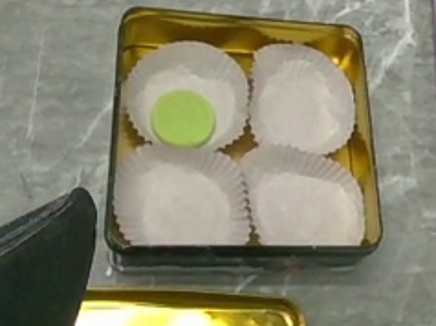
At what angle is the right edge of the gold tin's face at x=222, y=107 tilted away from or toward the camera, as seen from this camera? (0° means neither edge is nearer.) Away from the camera by 12 degrees.
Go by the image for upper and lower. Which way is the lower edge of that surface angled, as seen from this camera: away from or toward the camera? Toward the camera.
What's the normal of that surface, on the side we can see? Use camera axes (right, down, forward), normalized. (0.19, -0.29, -0.94)
